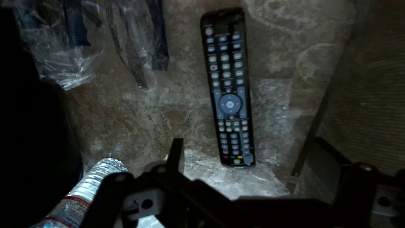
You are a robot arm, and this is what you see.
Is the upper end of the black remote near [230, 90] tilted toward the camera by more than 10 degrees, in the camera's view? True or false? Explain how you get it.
Ends: upper [219, 9]; lower [240, 166]
Axis, lower to upper (right, down, forward): x=-0.17, y=-0.90, z=-0.40
Result: true

